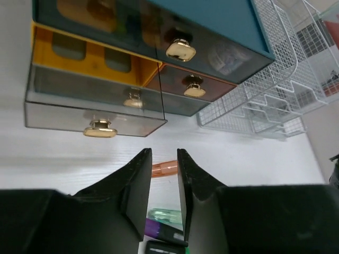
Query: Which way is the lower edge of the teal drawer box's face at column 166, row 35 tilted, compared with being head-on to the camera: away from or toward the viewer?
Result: away
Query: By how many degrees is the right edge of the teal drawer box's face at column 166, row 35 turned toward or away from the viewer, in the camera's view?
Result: away by 7 degrees
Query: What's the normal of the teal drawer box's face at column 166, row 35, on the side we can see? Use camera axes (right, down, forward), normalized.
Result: (0.10, 0.93, -0.36)
